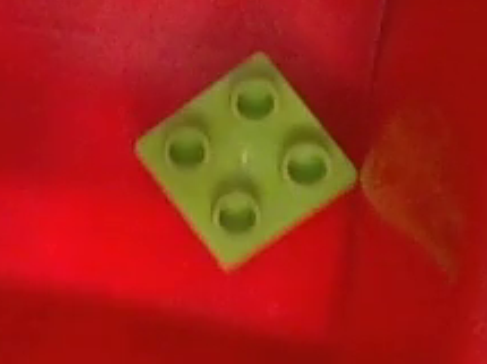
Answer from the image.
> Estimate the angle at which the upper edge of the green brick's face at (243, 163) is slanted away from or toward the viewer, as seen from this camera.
1 deg toward
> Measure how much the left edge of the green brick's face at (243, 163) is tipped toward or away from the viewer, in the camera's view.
3 deg toward
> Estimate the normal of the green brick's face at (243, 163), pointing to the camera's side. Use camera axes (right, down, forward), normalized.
(0.05, 0.04, -1.00)
